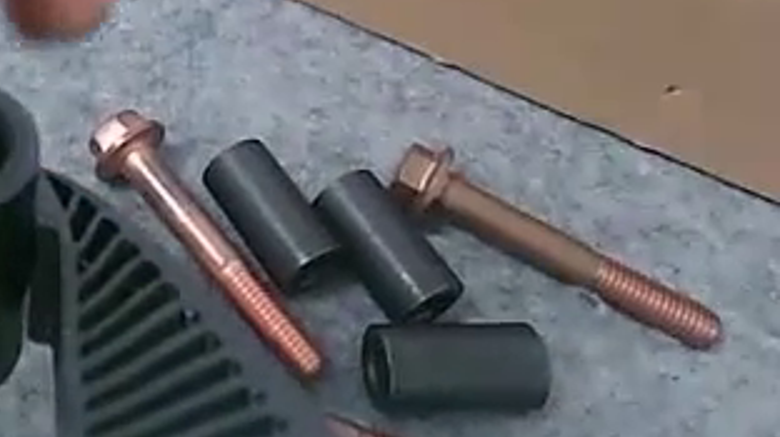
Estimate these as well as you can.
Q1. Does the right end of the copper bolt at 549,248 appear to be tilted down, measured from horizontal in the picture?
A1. yes

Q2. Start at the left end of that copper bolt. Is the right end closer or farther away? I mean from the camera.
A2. farther away

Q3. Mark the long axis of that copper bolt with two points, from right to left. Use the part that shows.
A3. 719,338 and 397,168

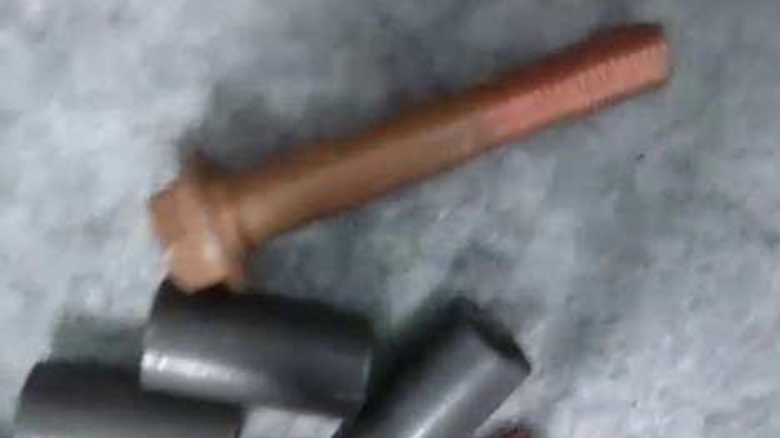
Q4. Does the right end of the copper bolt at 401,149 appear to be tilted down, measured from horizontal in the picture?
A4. no

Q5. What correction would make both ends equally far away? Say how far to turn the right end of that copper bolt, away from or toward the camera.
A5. turn it toward the camera by 7 deg

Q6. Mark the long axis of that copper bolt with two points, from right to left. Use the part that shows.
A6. 667,44 and 156,245

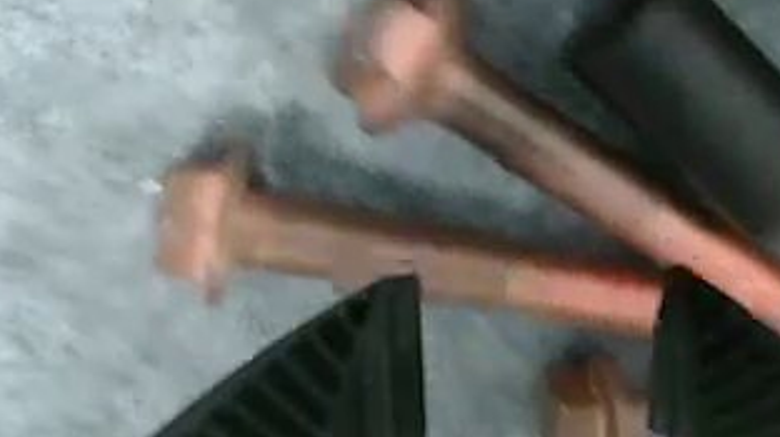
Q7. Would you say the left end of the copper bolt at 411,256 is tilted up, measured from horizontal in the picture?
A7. yes

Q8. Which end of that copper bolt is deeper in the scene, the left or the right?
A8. right

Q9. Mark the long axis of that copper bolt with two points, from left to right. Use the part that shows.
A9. 159,208 and 657,302

